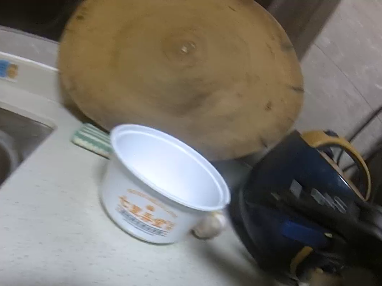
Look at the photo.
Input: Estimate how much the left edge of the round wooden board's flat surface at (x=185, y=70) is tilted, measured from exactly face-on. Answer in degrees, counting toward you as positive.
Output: 4
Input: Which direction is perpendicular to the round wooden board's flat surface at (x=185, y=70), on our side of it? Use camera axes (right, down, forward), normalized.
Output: x=0.09, y=0.08, z=-0.99
